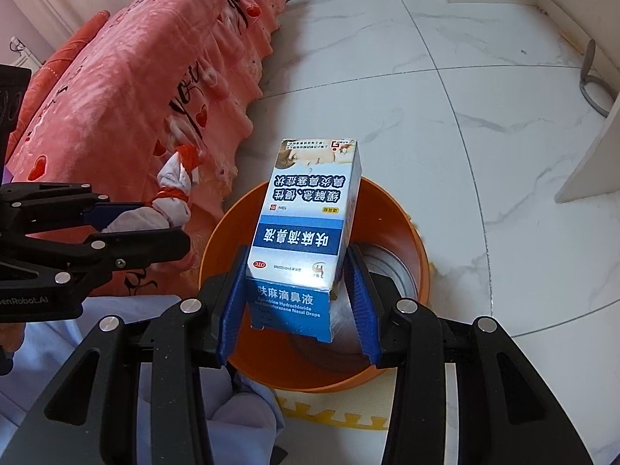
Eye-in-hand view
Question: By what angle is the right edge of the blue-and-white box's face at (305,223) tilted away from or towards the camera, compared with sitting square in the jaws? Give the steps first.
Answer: Normal (right, down, forward): x=-0.26, y=-0.36, z=-0.90
Line between the fingertips: x=1.00, y=0.00, z=0.06
Result: towards by 19°

